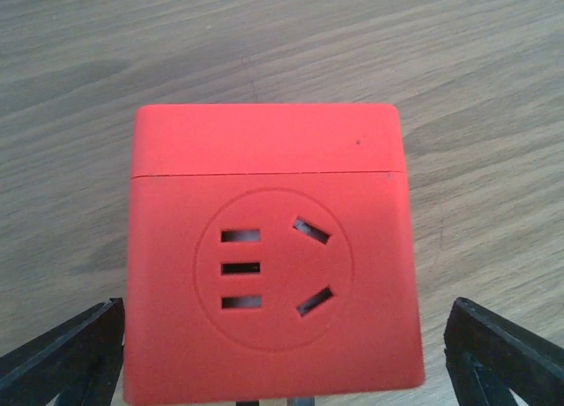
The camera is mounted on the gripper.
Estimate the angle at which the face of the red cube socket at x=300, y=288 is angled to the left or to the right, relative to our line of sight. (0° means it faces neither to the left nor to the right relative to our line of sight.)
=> 7 degrees right
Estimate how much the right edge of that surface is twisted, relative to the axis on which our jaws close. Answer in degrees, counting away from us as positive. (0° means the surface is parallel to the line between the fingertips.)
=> 4
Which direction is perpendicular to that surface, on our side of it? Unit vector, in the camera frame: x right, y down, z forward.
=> [0.07, -0.14, -0.99]
